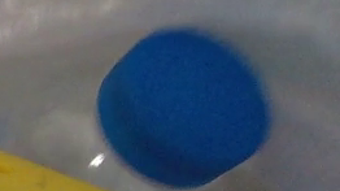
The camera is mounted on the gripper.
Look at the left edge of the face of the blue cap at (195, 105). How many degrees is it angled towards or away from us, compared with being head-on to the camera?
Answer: 8 degrees towards
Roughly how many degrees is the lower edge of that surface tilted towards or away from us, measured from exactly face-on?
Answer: 3 degrees towards
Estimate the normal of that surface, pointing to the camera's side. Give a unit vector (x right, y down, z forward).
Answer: [0.10, -0.07, -0.99]
